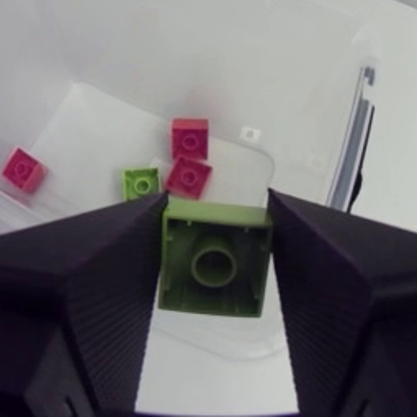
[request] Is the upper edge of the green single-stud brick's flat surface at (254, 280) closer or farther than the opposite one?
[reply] Closer.
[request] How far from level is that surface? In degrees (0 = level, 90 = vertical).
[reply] 32 degrees.
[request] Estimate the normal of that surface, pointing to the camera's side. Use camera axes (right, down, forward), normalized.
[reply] x=-0.05, y=0.32, z=-0.95
